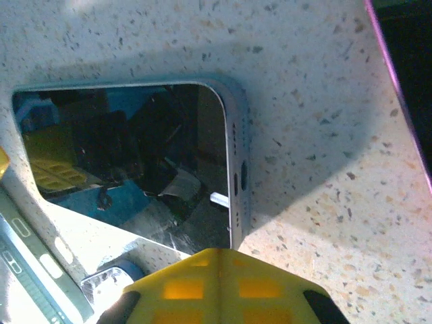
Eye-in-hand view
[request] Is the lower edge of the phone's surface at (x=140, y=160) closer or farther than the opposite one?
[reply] Farther.
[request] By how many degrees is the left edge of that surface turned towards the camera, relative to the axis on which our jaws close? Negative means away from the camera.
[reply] -29
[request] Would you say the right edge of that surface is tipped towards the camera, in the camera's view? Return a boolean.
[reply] True
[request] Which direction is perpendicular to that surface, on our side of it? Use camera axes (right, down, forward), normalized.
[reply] [-0.50, 0.28, -0.82]
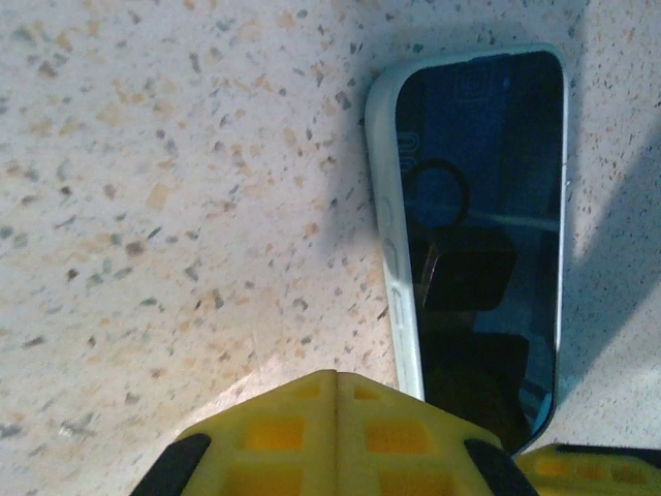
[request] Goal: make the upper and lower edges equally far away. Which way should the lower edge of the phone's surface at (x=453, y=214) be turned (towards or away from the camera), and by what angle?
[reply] Turn it towards the camera by 8°.
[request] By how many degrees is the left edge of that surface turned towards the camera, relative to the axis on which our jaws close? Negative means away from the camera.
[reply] 29
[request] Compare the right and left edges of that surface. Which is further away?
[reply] The right edge.
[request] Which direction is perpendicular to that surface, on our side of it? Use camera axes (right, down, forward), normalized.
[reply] [0.46, 0.16, -0.87]
